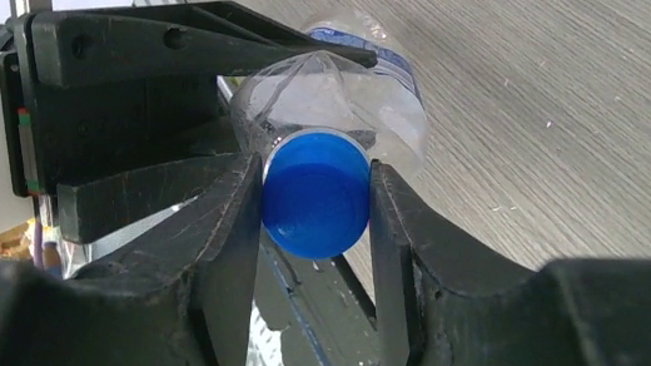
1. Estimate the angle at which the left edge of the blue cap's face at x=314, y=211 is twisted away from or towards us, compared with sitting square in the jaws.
1° away from us
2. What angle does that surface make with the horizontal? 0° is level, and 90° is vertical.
51°
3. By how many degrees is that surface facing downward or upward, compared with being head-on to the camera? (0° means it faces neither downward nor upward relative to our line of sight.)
20° downward
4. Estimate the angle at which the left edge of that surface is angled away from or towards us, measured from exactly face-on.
2° away from us
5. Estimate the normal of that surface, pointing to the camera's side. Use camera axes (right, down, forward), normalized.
(-0.02, 0.29, -0.96)
